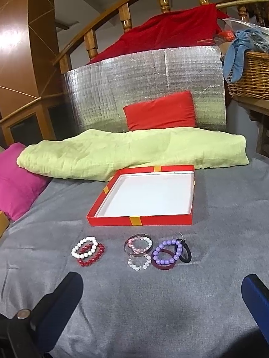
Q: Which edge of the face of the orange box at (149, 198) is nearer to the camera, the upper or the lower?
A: lower
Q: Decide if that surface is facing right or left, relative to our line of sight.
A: left
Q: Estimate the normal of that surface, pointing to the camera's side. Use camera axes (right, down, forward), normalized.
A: [-0.22, -0.87, -0.44]
